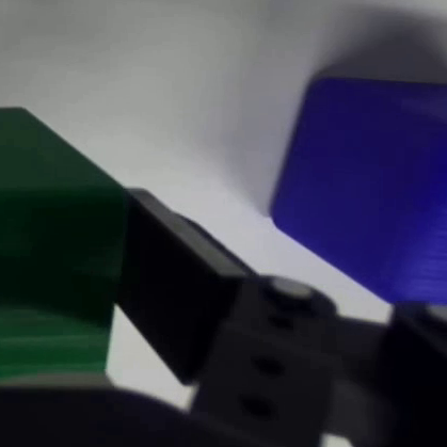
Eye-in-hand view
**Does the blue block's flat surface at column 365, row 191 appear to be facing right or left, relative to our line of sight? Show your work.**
Normal (right, down, forward): [-0.85, -0.03, -0.53]
Result: left

